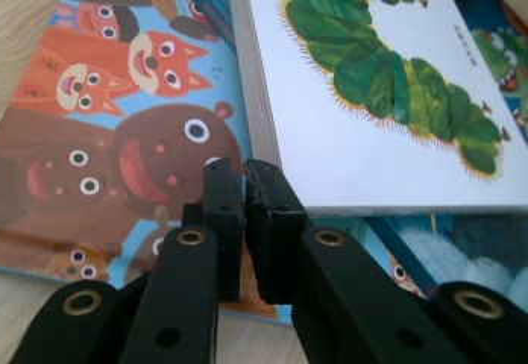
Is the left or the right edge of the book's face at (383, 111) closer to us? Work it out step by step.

Normal (right, down, forward): (0.40, -0.37, -0.84)
Result: Left.

